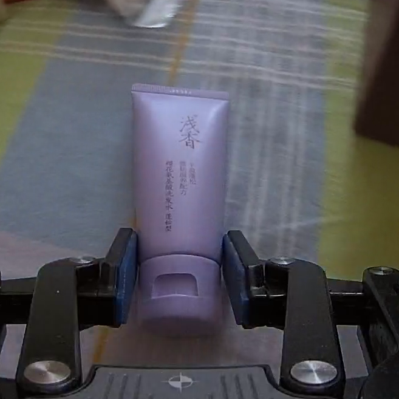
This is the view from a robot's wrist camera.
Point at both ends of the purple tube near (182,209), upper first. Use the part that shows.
(181,83) and (183,334)
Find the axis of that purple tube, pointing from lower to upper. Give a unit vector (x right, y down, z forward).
x=-0.02, y=-0.99, z=0.15
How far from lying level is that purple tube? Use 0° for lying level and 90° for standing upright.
14°
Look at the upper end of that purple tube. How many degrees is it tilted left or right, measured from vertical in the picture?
0°
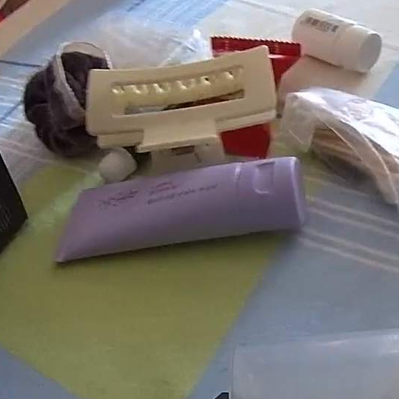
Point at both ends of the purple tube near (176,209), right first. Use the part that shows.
(303,187) and (51,234)
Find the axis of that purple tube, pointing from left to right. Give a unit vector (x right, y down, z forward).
x=0.92, y=-0.16, z=-0.36
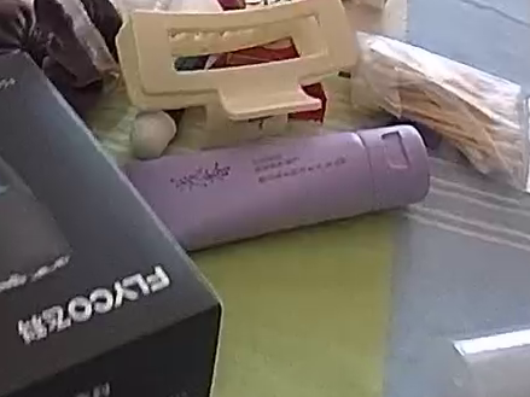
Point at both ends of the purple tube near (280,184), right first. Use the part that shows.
(427,157) and (134,214)
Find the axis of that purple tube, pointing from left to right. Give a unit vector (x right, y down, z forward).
x=0.97, y=-0.20, z=0.12
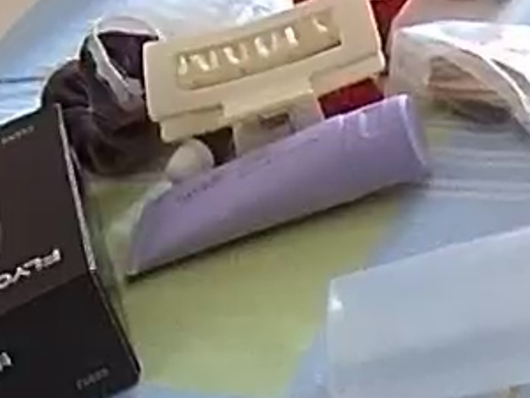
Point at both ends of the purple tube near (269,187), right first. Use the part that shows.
(423,132) and (118,247)
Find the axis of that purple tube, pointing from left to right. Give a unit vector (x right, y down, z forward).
x=0.89, y=-0.31, z=-0.34
